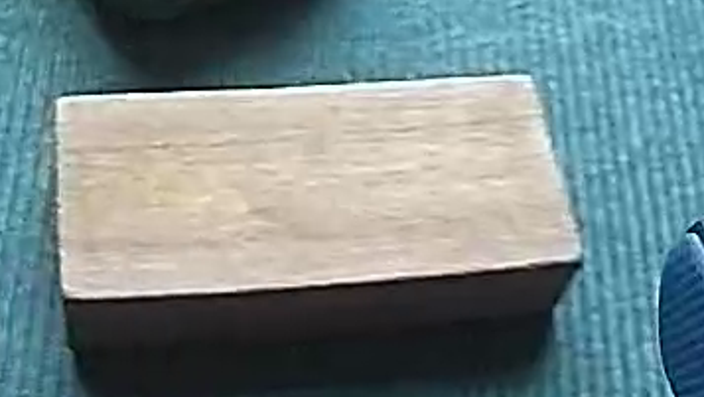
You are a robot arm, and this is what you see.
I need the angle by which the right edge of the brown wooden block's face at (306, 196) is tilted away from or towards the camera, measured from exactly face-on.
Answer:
6 degrees away from the camera
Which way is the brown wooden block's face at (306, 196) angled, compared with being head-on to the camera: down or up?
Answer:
up
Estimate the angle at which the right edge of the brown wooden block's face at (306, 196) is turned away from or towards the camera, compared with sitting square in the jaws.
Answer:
4 degrees away from the camera
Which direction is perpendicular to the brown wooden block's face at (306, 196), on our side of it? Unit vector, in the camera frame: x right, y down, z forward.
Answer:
x=0.12, y=-0.48, z=-0.87
